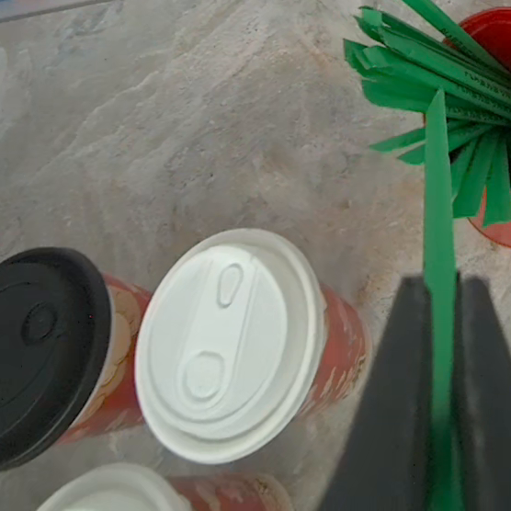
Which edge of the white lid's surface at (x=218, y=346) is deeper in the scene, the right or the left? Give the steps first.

Normal (right, down, forward): x=-0.46, y=-0.12, z=-0.88
Result: Left.

